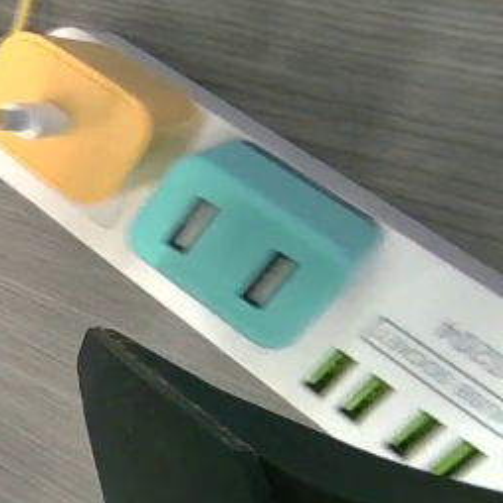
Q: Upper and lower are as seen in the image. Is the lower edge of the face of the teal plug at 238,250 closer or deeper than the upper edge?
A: deeper
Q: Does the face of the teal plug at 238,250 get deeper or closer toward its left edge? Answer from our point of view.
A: deeper
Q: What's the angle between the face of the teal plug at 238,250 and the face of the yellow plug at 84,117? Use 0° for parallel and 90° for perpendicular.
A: 1 deg
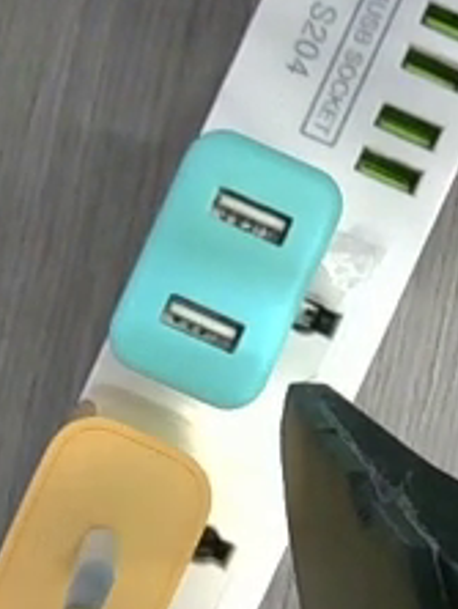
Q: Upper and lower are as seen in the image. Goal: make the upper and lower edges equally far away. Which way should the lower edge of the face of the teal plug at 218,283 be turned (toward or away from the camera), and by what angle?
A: turn it toward the camera by 1 deg
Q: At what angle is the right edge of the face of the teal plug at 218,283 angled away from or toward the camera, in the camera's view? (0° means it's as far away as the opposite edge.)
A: away from the camera by 1 deg
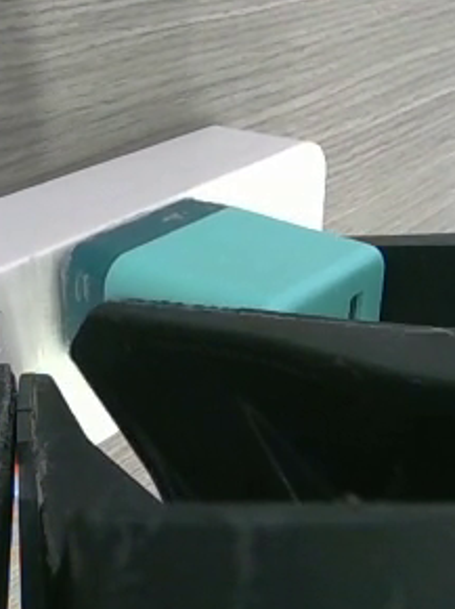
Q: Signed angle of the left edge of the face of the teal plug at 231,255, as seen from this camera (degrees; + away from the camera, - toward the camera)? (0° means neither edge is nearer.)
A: -7
